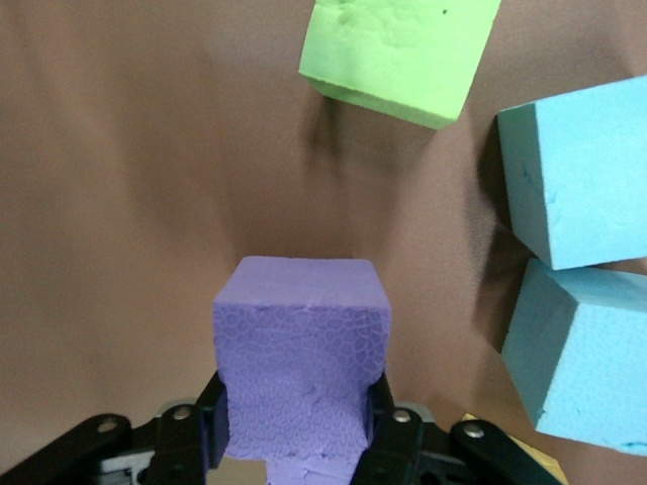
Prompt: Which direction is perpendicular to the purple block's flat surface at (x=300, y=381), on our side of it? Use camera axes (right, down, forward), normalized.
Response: x=-0.02, y=0.24, z=-0.97

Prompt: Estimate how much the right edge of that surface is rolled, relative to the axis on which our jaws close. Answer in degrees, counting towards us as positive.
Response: 1

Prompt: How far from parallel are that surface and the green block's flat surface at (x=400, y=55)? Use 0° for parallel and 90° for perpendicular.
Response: 10 degrees

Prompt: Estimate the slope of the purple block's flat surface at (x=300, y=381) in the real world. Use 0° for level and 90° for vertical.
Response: 9 degrees

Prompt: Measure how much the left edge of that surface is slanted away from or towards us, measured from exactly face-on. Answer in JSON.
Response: {"direction": "away", "degrees": 5}

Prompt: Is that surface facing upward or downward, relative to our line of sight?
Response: Down

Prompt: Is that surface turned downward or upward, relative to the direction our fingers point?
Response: Down

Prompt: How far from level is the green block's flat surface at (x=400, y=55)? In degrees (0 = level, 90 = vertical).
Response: 1 degree

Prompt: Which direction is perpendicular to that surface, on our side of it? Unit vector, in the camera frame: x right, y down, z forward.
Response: x=-0.19, y=0.26, z=-0.95

